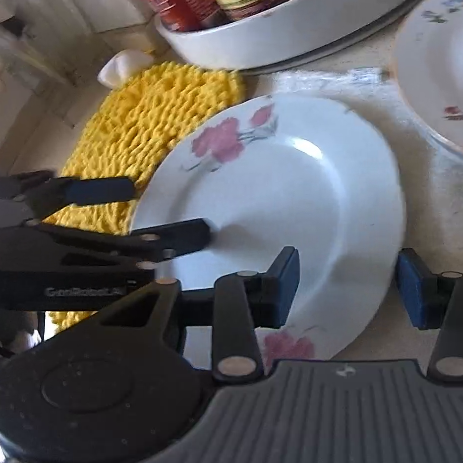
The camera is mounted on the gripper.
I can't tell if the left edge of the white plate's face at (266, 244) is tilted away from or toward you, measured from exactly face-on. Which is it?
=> Away from me.
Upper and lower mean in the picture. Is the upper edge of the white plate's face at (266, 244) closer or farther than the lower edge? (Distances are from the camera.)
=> Farther.
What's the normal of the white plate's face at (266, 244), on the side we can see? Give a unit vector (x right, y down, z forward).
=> x=-0.63, y=-0.38, z=-0.67
